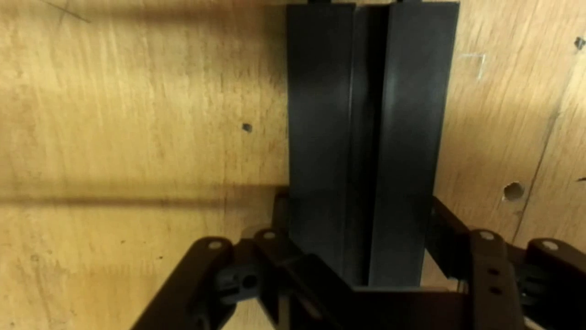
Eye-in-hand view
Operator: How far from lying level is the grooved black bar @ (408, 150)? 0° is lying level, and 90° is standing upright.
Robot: 1°
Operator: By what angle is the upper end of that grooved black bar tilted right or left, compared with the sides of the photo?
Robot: right by 7°
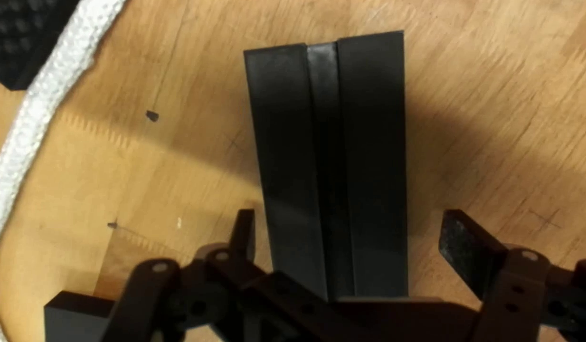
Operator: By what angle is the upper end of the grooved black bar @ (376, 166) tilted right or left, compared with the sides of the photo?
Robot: left by 3°
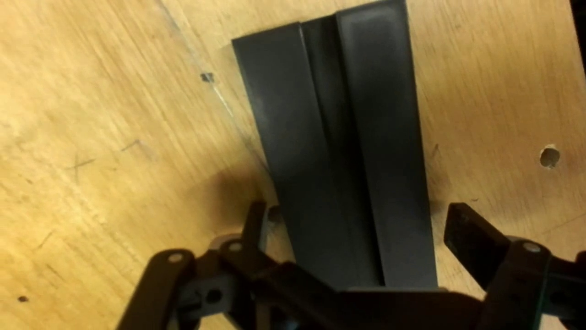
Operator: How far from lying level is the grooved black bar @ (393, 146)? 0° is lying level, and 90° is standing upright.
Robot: 0°
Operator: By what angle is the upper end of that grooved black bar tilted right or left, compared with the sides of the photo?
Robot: left by 9°
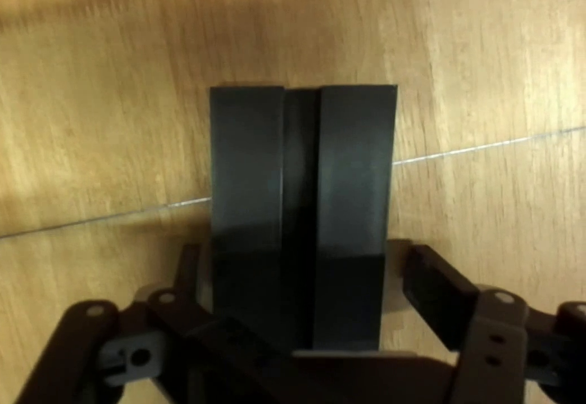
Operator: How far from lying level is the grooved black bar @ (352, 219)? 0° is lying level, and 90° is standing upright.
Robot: 1°
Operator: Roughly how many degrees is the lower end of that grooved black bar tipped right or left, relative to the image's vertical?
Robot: left by 4°
